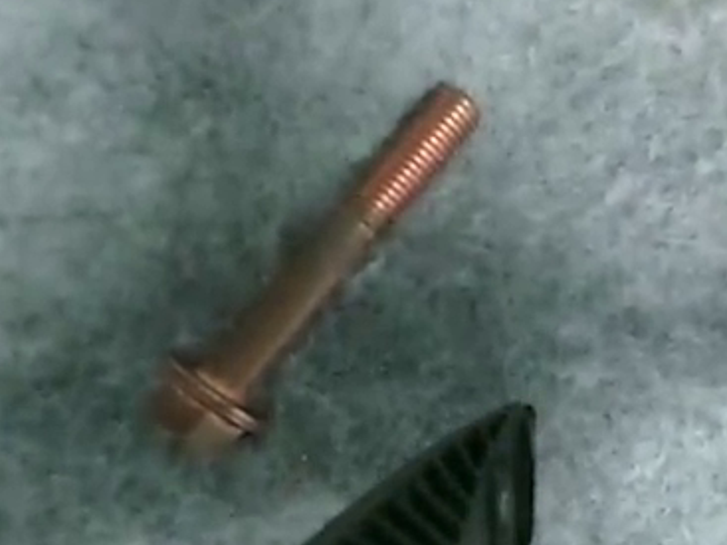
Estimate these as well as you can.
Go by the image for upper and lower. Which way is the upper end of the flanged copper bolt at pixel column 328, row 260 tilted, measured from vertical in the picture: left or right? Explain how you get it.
Ends: upper column 465, row 92; lower column 178, row 445
Result: right
